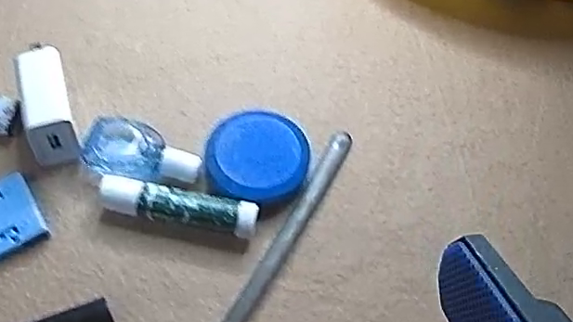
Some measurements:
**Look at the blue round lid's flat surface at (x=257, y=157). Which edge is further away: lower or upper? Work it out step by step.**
Normal (right, down, forward): [0.11, -0.52, -0.85]
Result: Upper

